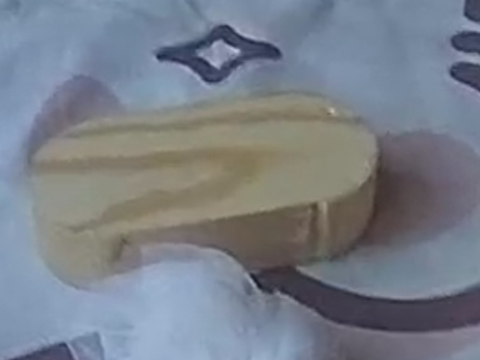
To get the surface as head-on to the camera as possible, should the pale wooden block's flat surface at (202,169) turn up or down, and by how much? Turn it down by 42°
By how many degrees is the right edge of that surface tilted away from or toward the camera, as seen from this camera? Toward by 2°
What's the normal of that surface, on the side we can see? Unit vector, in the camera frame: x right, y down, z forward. x=-0.01, y=-0.66, z=-0.75
